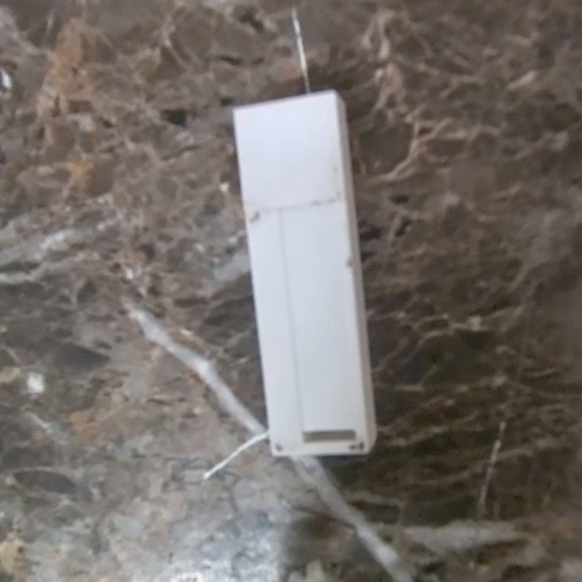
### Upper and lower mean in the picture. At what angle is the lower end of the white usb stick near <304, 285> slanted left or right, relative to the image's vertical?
7° right

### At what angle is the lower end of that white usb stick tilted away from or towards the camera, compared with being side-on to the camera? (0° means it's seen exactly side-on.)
0°

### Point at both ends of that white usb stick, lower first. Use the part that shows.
<327, 459> and <279, 97>

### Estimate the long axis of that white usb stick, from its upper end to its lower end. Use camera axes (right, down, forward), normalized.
x=0.14, y=0.99, z=0.00

